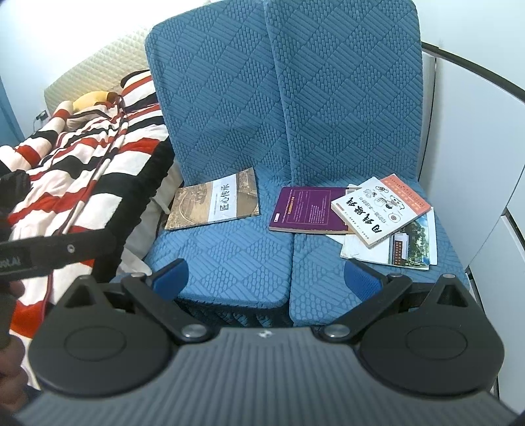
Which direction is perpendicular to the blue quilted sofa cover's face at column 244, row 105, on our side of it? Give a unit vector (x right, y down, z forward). [-0.23, 0.64, -0.73]
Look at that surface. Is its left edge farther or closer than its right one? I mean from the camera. Farther.
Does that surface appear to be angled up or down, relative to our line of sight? Down.
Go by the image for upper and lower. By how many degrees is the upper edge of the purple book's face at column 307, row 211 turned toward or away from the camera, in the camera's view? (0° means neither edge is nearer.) 44° away.
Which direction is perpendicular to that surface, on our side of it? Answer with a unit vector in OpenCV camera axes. [-0.22, -0.68, -0.70]
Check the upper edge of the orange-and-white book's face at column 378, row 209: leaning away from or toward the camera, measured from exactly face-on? Away.
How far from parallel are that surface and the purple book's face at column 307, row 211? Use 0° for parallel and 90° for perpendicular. 4°.
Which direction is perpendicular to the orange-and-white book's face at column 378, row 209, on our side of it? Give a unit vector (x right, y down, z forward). [-0.16, -0.68, -0.72]
